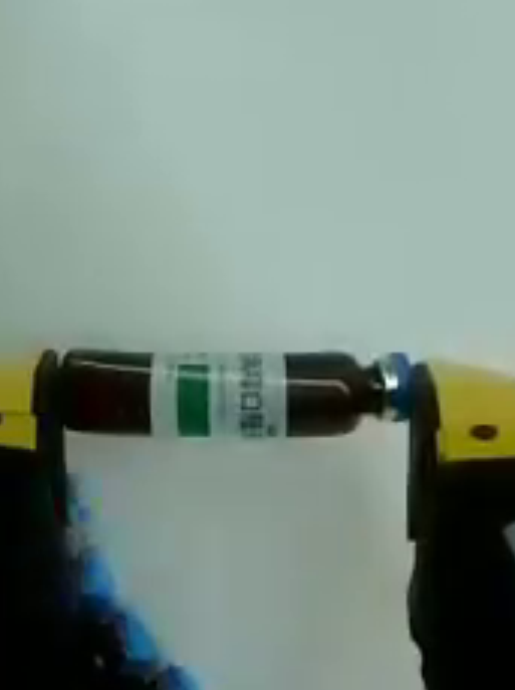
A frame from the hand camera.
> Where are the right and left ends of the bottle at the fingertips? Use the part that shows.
(409, 390) and (47, 387)
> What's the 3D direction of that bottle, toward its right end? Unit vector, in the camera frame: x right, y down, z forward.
(1.00, 0.00, 0.09)
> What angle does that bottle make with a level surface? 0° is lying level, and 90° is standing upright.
4 deg
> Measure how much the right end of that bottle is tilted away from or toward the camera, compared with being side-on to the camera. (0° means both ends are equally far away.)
3 deg away
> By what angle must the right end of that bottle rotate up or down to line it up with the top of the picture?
0 deg
